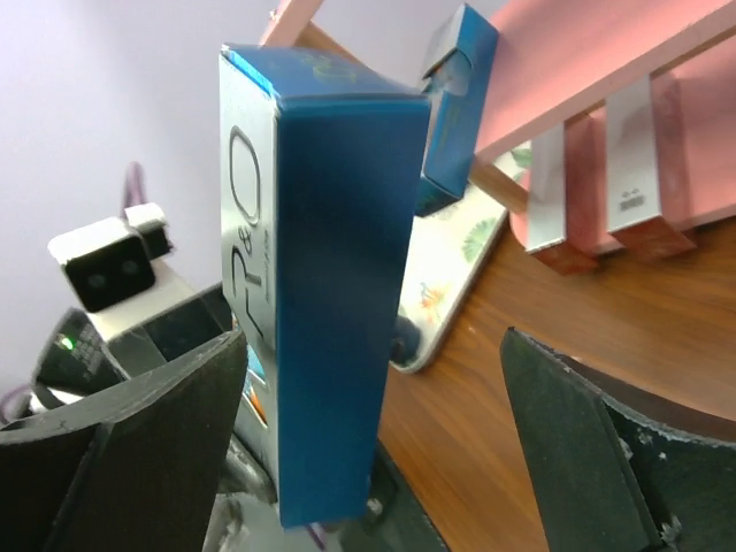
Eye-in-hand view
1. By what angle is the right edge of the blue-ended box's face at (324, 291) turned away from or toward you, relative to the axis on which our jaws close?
22° away.
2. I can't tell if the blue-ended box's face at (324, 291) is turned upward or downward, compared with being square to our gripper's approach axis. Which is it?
Up.
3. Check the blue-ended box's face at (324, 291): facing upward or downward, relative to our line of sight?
Down.
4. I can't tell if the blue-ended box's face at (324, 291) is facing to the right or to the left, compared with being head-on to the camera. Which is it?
Right.
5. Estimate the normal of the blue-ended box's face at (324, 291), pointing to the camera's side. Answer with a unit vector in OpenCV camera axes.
x=0.36, y=0.55, z=-0.75
